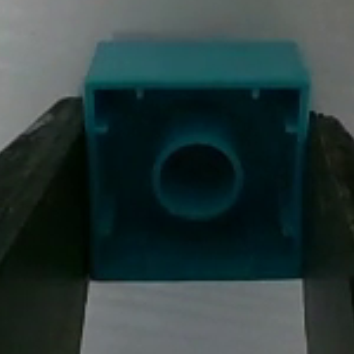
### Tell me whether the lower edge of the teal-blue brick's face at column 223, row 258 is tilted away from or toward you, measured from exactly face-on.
Away

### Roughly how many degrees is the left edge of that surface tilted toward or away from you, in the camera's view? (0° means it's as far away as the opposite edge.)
3 degrees toward

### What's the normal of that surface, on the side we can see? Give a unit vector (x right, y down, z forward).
(0.00, 0.27, -0.96)

